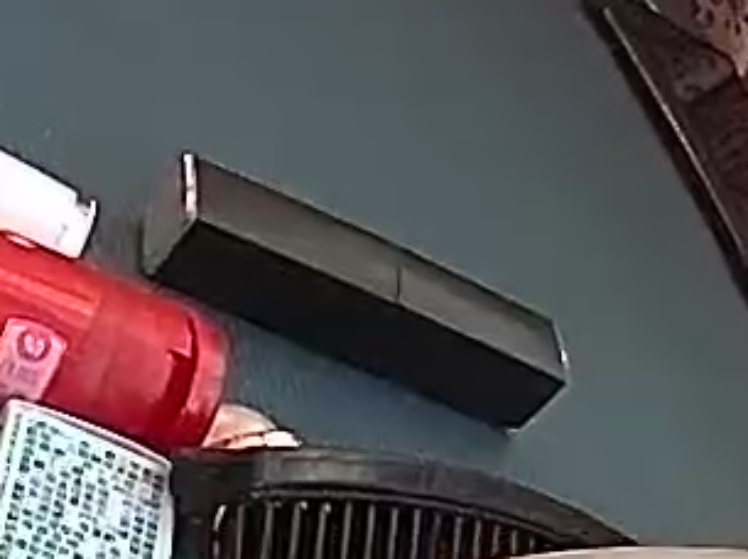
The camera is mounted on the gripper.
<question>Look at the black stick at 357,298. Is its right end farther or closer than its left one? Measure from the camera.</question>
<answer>Farther</answer>
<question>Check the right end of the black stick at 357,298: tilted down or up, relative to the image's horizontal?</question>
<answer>Down</answer>
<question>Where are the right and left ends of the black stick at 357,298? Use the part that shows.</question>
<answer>559,398 and 152,204</answer>
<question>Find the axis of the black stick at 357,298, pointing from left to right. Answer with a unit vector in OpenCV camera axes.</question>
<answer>[0.80, 0.38, 0.46]</answer>
